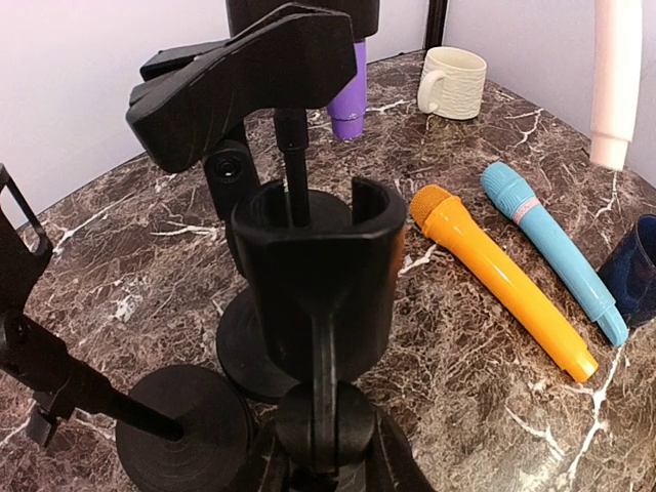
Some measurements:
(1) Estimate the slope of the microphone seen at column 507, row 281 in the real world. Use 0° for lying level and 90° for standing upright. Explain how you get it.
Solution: Ends: upper column 417, row 193; lower column 590, row 376
Axis, lower to upper (right, down, forward): [-0.57, -0.68, 0.45]
Up: [-0.02, -0.62, -0.79]
Result: 4°
